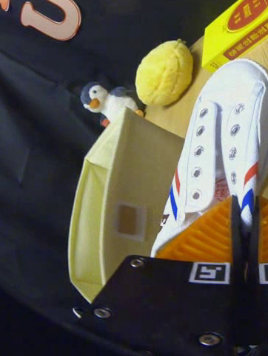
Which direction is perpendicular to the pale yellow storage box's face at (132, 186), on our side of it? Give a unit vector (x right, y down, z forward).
(0.39, -0.28, -0.88)
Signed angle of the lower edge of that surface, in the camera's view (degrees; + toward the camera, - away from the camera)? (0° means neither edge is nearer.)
15
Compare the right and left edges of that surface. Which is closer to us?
the left edge
